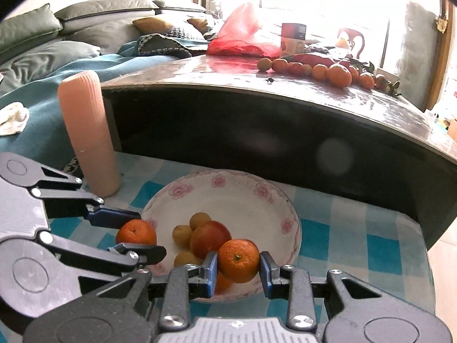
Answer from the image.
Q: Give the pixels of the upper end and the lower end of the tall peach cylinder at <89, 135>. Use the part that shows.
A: <78, 73> and <107, 197>
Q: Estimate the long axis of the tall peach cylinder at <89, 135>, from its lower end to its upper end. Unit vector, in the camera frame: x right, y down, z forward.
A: x=0.08, y=-0.81, z=-0.58
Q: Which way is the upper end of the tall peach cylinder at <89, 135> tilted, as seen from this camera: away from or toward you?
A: Toward me.
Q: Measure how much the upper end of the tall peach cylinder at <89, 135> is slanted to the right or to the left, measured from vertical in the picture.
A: To the left by 13°.
